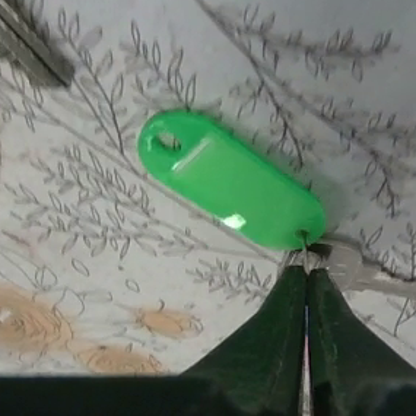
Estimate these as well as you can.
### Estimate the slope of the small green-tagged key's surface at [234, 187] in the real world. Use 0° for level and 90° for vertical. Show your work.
Normal (right, down, forward): [-0.15, 0.68, -0.72]
Up: [-0.17, 0.73, -0.66]
Result: 5°

